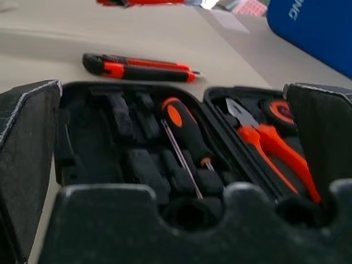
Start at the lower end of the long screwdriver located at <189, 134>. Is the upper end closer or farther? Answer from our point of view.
farther

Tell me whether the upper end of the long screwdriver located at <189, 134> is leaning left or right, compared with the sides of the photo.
left

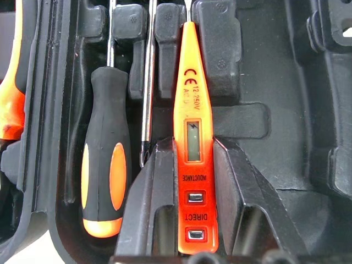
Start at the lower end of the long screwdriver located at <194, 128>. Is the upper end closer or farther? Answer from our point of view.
farther

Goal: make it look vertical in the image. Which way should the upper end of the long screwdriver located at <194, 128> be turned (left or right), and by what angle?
turn it 3 deg right

